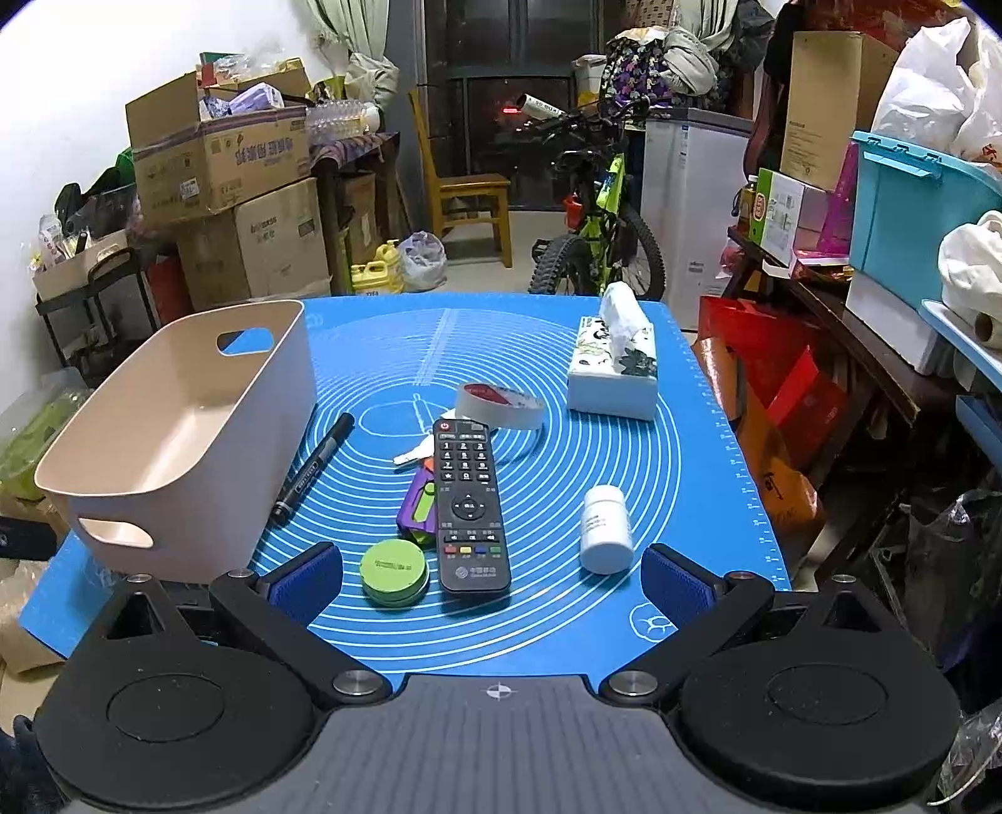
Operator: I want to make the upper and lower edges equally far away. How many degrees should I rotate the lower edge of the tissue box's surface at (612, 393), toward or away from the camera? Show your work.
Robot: Normal (right, down, forward): x=-0.23, y=0.51, z=-0.83
Result: turn it toward the camera by 29 degrees
